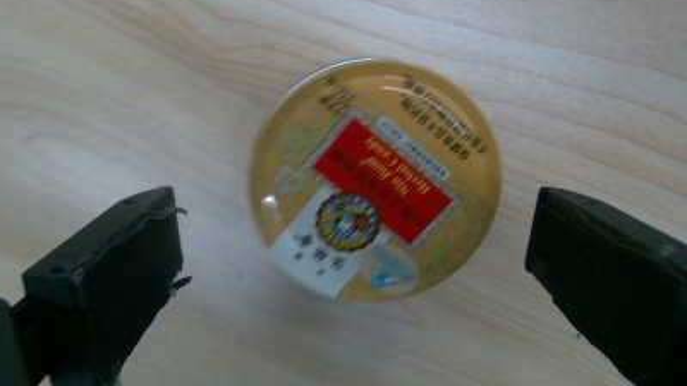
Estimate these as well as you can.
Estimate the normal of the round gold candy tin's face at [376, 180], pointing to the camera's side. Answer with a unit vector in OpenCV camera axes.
x=0.11, y=0.29, z=-0.95
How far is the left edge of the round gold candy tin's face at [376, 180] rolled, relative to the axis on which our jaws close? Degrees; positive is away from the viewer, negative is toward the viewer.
-3
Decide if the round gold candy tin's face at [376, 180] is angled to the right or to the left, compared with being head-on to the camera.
to the right
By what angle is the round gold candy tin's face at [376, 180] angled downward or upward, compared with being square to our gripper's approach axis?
upward by 3 degrees
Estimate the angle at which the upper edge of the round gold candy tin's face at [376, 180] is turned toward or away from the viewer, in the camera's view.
toward the viewer by 15 degrees
